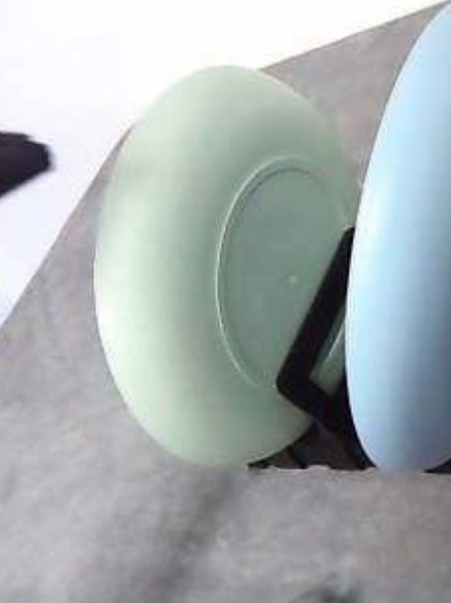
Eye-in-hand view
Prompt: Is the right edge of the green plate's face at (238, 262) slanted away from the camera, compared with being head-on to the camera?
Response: yes

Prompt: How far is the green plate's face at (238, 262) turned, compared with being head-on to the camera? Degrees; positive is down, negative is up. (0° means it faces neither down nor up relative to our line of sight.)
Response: 6

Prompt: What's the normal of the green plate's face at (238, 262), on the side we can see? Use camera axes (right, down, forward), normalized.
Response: x=0.75, y=0.09, z=-0.65

